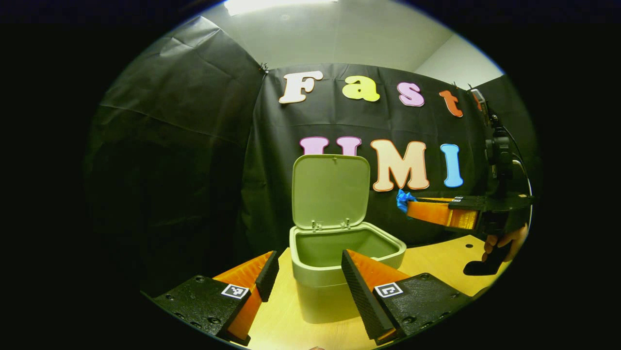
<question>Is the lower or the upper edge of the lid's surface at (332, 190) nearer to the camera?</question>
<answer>The upper edge.</answer>
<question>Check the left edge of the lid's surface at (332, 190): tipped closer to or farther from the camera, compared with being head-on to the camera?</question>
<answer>Closer to the camera.</answer>
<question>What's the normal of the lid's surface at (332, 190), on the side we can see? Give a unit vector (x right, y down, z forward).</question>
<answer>(0.14, 0.11, -0.98)</answer>
